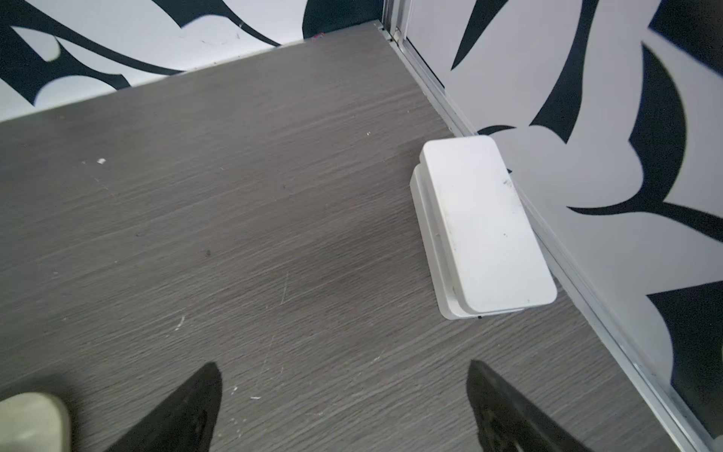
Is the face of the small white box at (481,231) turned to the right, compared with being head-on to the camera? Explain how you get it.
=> Normal (right, down, forward): x=0.08, y=-0.43, z=-0.90
Result: yep
